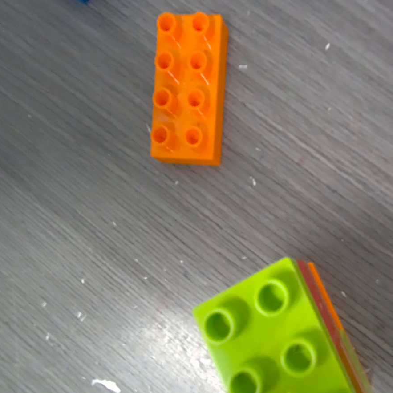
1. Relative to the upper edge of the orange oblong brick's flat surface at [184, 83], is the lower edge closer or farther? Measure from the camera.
closer
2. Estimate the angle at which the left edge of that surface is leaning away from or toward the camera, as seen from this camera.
away by 30 degrees
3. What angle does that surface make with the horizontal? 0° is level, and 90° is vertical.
1 degree
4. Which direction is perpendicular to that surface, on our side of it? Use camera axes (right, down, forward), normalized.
x=-0.46, y=-0.17, z=-0.87
